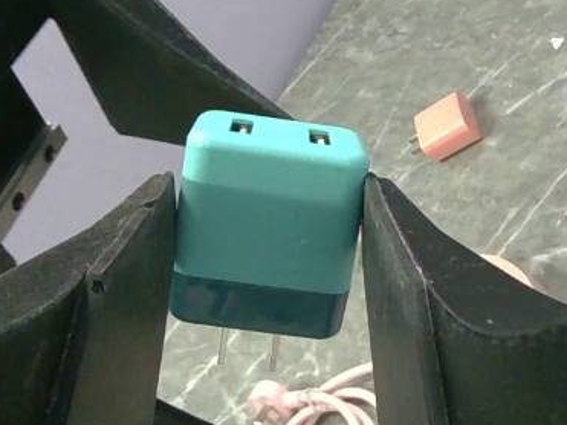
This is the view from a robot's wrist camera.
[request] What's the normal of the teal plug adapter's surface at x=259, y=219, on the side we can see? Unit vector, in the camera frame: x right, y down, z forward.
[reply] x=0.00, y=0.34, z=-0.94
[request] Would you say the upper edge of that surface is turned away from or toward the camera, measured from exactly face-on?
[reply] toward
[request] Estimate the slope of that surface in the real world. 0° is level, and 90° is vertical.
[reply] 66°
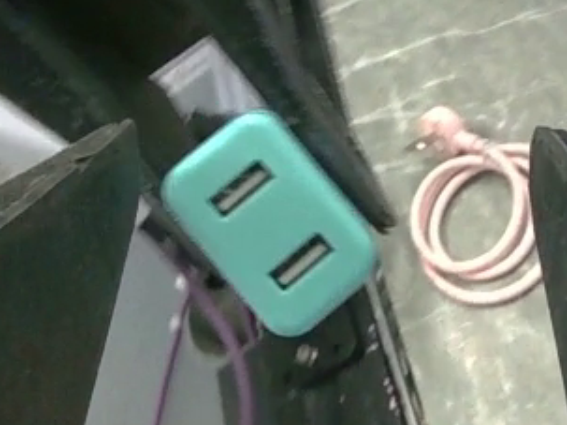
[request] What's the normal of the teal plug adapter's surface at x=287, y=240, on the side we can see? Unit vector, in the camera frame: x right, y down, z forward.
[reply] x=0.00, y=0.25, z=-0.97
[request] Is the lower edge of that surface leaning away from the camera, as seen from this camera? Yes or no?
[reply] yes
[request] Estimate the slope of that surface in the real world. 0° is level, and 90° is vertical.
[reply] 57°
